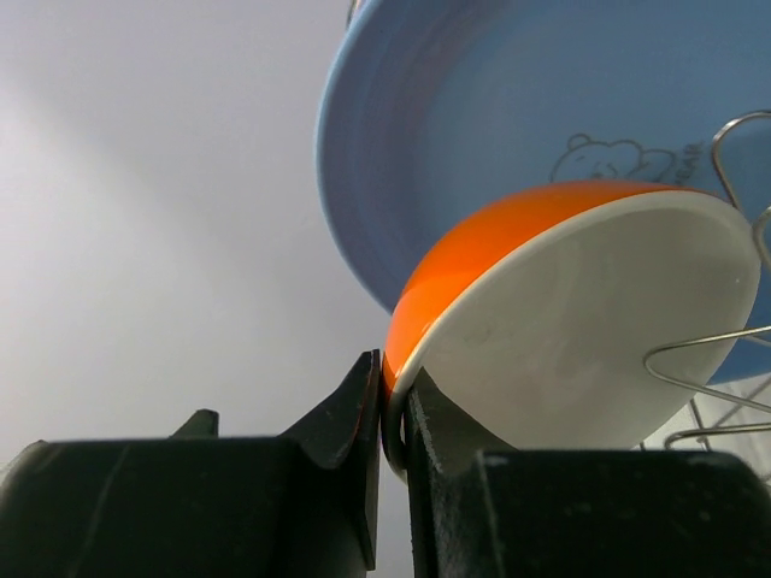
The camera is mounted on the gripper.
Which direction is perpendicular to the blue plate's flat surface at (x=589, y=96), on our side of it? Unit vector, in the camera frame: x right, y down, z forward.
x=-0.26, y=0.84, z=-0.48
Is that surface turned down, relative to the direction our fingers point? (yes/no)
Yes
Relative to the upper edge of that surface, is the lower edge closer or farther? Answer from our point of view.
Farther
